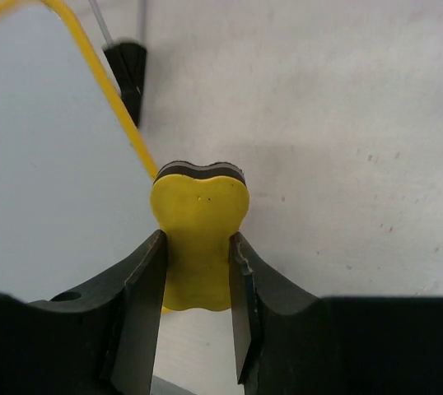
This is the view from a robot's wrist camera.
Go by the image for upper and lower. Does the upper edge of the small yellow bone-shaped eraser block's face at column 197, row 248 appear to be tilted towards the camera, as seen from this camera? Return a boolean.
true
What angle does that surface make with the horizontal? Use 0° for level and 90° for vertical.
37°
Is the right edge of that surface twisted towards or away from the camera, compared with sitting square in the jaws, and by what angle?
5° towards
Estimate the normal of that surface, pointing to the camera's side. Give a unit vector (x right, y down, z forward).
x=-0.07, y=0.43, z=-0.90
